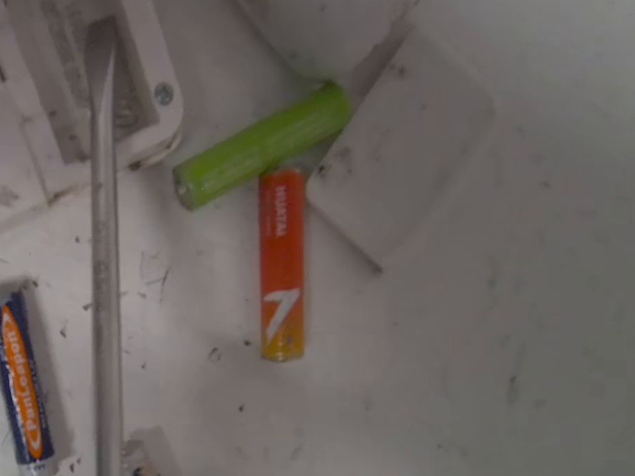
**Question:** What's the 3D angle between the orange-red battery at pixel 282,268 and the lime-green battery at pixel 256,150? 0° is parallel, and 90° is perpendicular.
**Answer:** 66 degrees

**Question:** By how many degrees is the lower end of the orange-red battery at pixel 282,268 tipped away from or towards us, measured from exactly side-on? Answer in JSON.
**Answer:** {"direction": "towards", "degrees": 2}

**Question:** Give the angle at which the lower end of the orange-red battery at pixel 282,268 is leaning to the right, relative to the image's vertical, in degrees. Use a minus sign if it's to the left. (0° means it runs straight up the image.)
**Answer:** -1

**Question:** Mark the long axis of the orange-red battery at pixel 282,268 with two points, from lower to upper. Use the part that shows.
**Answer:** 281,361 and 283,168

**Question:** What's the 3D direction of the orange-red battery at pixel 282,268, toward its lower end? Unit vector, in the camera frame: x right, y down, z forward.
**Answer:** x=0.03, y=1.00, z=-0.07

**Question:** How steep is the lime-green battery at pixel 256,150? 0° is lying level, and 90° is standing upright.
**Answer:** 1 degree

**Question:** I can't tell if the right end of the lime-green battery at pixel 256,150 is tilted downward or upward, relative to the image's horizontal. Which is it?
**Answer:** Up

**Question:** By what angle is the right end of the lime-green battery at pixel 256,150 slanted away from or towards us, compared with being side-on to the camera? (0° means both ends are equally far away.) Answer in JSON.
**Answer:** {"direction": "away", "degrees": 30}

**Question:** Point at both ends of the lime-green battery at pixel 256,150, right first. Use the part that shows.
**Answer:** 350,99 and 176,193

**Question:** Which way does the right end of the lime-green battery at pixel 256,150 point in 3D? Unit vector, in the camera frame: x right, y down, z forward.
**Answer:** x=0.76, y=-0.38, z=0.52

